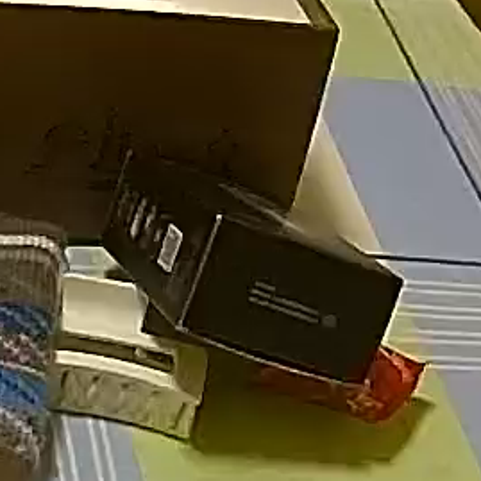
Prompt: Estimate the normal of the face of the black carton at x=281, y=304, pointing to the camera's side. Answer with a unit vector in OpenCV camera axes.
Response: x=0.32, y=0.24, z=-0.92

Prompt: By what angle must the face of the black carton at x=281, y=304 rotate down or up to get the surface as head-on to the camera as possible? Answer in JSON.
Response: {"turn": "up", "degrees": 18}

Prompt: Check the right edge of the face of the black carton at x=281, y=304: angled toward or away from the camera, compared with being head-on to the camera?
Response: Away

